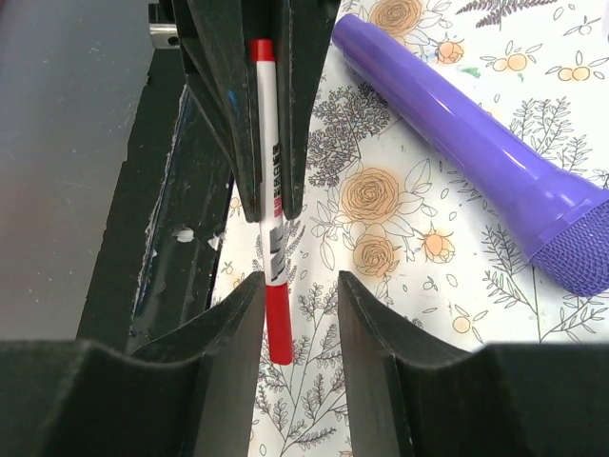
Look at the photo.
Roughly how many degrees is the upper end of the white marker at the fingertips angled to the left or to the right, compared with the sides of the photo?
Left by 2 deg

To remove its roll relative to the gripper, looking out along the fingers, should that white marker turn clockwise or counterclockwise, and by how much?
Turn it CW by 1 deg

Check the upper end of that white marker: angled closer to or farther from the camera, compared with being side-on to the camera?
Closer

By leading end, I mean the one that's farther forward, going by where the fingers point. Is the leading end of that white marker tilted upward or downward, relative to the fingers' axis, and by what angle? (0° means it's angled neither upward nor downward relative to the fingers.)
Up by 56 deg

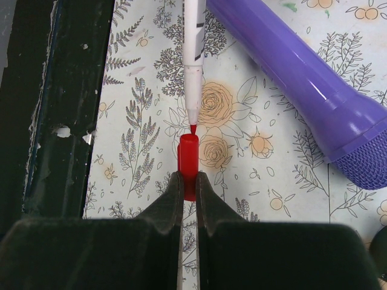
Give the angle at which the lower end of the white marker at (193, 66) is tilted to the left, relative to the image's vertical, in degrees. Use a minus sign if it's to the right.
0

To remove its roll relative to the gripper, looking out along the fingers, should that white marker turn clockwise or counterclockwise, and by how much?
0 deg

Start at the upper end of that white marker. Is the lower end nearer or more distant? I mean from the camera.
More distant

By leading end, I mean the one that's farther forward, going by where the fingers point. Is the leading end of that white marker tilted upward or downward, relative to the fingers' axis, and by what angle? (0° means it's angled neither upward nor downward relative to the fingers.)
Up by 70 deg

